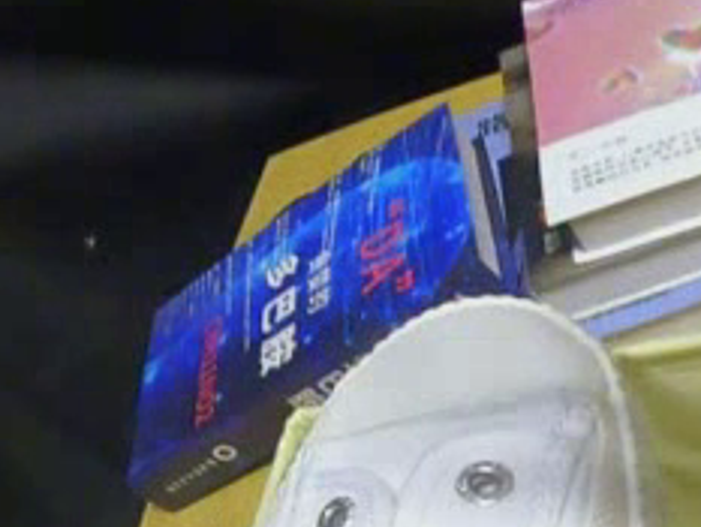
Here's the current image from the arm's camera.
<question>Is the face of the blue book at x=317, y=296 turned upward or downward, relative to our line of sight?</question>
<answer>upward</answer>
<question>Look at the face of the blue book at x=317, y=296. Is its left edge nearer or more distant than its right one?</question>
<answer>more distant</answer>
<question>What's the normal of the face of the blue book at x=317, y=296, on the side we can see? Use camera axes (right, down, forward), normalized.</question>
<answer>x=-0.68, y=-0.55, z=-0.49</answer>
